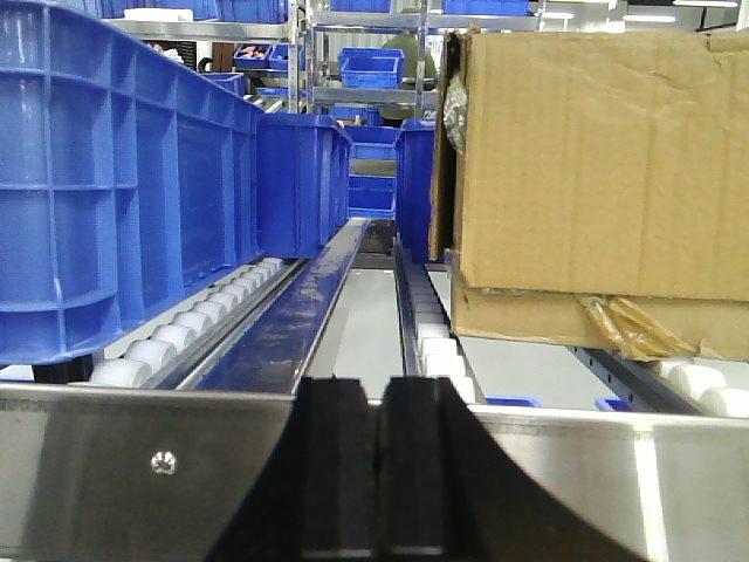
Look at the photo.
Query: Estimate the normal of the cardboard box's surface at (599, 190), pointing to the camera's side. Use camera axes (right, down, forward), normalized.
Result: x=-0.13, y=0.11, z=-0.99
